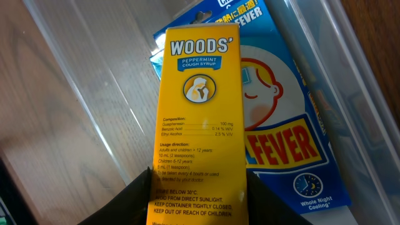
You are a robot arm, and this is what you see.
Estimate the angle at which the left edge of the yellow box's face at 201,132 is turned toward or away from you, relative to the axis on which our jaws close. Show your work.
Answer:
Normal (right, down, forward): (-0.13, -0.31, -0.94)
Line between the fingertips: (1.00, 0.01, 0.00)
Result: 8° away from me.
